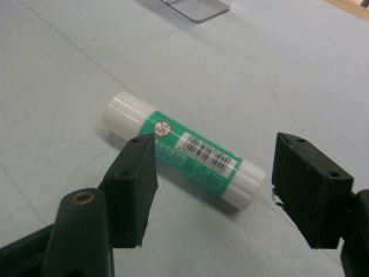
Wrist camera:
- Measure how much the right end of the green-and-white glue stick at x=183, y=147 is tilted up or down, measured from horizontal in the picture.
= down by 33°
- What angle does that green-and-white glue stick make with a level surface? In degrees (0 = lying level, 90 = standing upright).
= 1°
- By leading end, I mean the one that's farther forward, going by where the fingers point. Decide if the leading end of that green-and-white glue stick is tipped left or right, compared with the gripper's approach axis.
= left
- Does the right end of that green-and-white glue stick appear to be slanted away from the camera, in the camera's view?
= no
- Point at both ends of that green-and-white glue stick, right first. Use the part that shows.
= x=256, y=194 and x=110, y=100
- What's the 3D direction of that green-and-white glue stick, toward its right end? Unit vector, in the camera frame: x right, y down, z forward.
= [0.82, 0.52, -0.23]
